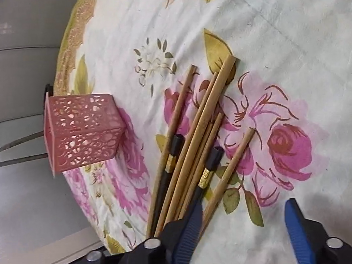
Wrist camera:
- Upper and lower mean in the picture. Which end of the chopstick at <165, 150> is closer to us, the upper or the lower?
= upper
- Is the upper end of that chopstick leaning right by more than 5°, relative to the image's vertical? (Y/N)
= Y
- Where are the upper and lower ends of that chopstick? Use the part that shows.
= <194, 65> and <147, 238>
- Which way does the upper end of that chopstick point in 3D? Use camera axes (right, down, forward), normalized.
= (0.27, -0.88, -0.39)
